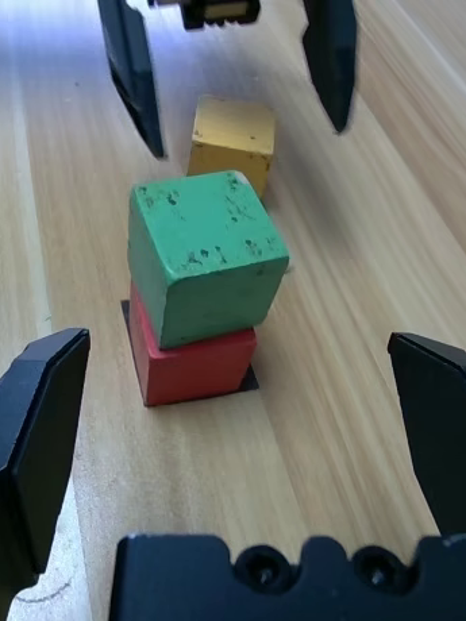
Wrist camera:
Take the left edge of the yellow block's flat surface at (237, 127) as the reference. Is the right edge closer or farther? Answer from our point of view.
farther
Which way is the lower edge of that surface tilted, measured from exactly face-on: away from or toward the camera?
toward
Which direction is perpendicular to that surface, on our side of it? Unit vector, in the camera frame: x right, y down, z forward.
[0.19, -0.57, -0.80]
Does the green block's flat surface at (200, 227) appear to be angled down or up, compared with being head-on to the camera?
up
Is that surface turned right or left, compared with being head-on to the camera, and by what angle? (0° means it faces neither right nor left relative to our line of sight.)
10 deg right
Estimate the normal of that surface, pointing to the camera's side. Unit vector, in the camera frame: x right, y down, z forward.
[0.17, -0.58, -0.80]
